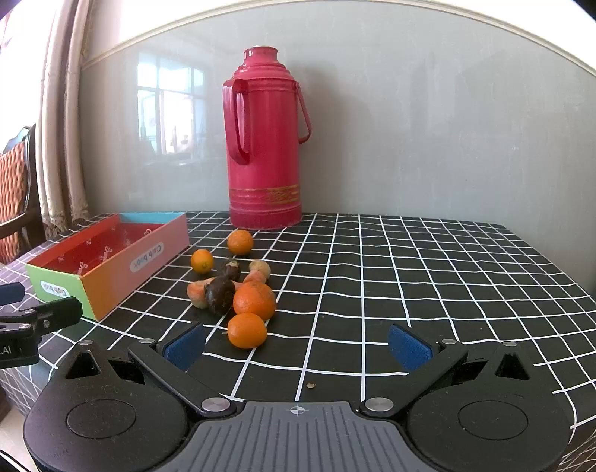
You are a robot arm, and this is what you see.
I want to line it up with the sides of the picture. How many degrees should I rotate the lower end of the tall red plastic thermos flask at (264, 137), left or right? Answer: turn it 1° right
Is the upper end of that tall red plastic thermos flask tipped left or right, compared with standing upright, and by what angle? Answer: 3° right
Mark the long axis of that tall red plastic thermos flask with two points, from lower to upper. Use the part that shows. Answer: (264, 229) and (267, 46)
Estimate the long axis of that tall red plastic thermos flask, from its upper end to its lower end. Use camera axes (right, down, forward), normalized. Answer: (-0.03, 0.94, 0.34)
